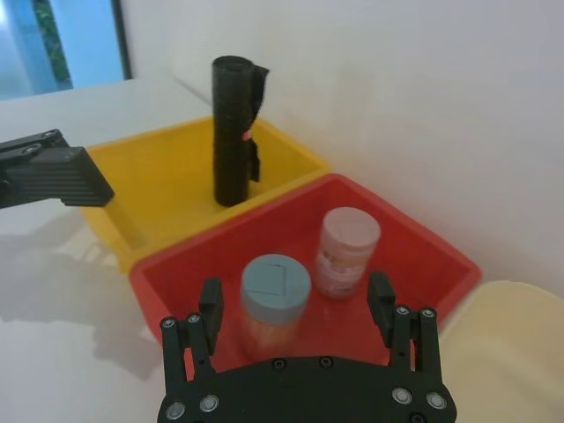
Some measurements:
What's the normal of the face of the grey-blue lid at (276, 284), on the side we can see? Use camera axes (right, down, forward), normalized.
(0.10, -0.72, -0.68)
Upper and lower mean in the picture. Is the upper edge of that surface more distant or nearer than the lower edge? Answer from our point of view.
more distant
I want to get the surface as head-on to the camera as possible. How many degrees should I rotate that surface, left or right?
turn it left by 6 deg
